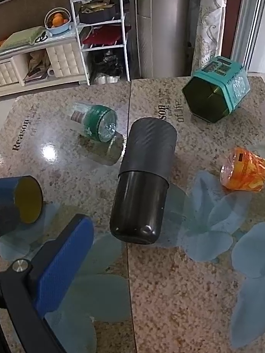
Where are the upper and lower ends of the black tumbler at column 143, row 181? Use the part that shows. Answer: column 157, row 118 and column 132, row 243
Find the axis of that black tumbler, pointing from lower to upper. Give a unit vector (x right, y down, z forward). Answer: x=0.21, y=-0.91, z=0.36
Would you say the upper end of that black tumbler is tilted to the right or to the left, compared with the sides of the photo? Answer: To the right.
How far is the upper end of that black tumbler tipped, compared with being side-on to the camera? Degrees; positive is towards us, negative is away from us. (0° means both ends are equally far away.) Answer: -22
